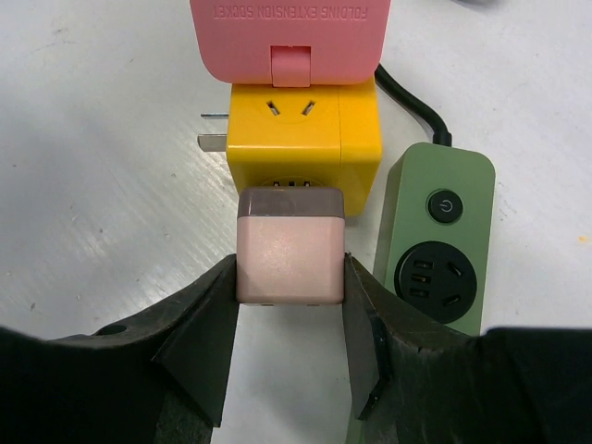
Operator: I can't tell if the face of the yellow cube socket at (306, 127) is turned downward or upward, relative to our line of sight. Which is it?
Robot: Up.
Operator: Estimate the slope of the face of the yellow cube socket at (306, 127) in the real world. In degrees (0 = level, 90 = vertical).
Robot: 7 degrees.
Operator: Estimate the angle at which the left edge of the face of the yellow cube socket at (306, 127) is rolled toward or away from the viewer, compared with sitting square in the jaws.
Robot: 1 degree toward.
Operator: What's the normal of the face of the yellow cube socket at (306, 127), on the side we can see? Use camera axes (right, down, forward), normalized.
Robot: [-0.01, -0.32, -0.95]
